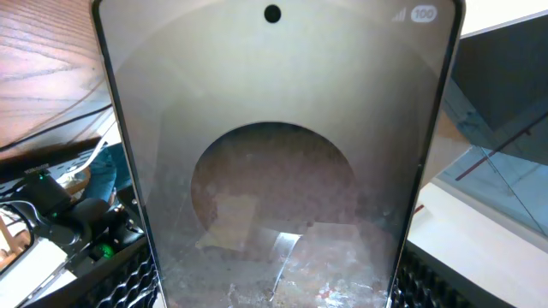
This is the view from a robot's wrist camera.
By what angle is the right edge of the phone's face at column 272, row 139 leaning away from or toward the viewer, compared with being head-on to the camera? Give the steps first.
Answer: Normal (right, down, forward): [-0.04, 0.39, -0.92]
Result: 3° toward the viewer
